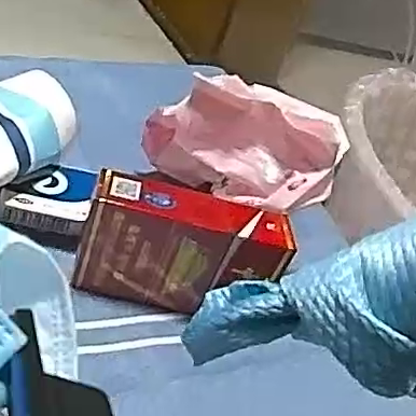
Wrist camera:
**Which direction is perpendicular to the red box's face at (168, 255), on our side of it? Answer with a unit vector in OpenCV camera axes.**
(-0.04, 0.62, -0.78)

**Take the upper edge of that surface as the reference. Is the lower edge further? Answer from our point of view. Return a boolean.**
True

